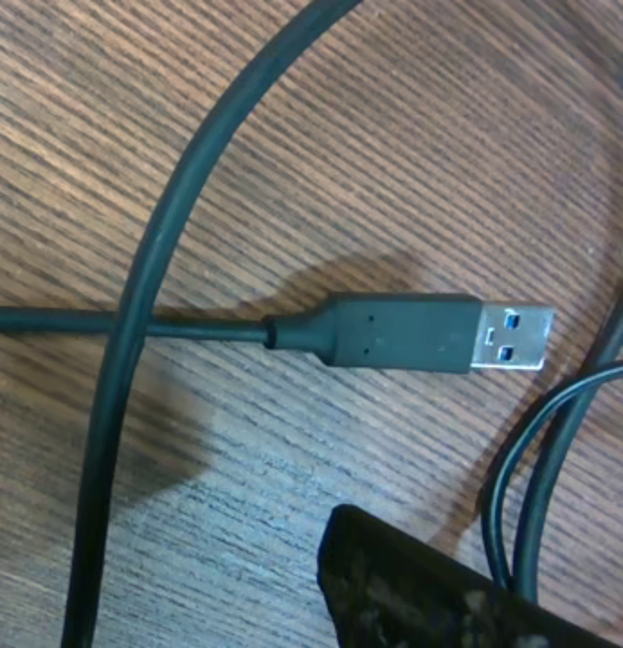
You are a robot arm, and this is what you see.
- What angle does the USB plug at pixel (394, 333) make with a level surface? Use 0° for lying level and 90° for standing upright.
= 20°
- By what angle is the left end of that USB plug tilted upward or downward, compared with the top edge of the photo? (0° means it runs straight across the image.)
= 2° up
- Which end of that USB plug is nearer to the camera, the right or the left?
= Left
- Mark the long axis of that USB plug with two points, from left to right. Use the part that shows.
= (266, 329) and (552, 338)
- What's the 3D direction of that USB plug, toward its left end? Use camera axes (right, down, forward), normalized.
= x=-0.96, y=-0.03, z=-0.29
